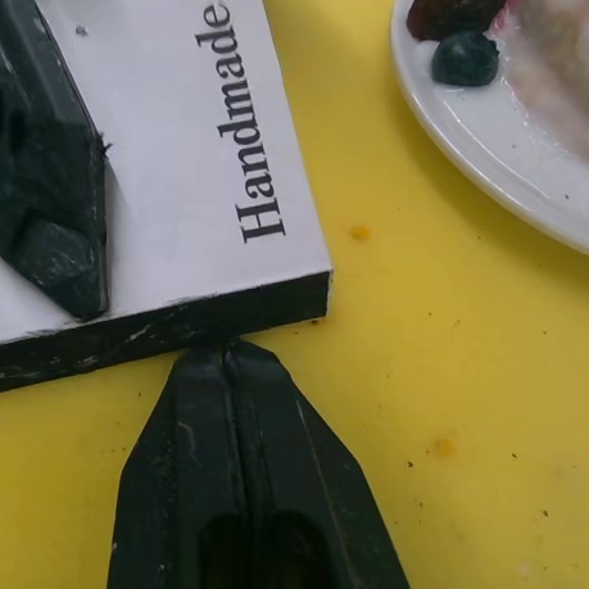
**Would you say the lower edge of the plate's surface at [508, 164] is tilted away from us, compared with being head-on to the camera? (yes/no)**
no

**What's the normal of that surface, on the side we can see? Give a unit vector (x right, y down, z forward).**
(0.04, -0.35, -0.94)

